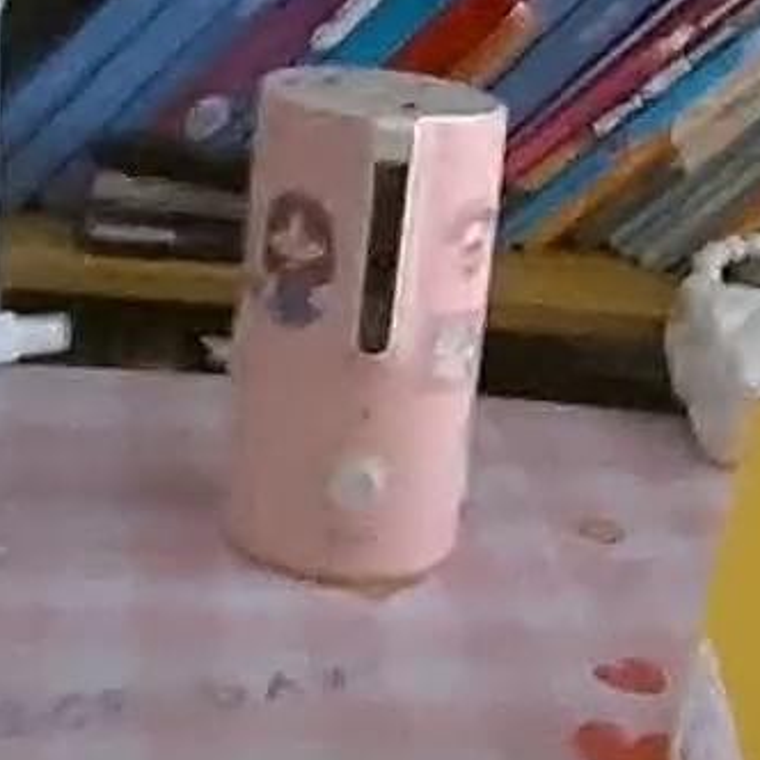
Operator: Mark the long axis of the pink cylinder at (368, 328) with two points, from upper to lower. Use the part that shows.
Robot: (394, 72) and (337, 583)
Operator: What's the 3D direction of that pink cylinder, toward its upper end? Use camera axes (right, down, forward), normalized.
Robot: x=0.12, y=-0.93, z=-0.35
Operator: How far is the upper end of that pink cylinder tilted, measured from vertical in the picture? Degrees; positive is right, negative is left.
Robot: 6
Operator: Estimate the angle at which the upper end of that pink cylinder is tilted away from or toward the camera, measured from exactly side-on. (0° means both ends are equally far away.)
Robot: 19° toward the camera.
